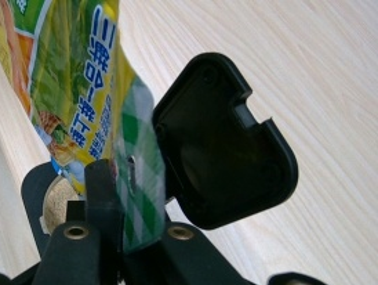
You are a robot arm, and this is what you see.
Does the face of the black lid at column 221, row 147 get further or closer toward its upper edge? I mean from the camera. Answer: closer
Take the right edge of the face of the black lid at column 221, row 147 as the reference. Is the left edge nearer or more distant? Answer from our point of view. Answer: more distant
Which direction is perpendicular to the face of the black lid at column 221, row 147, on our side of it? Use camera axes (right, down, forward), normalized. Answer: [-0.77, 0.19, -0.61]
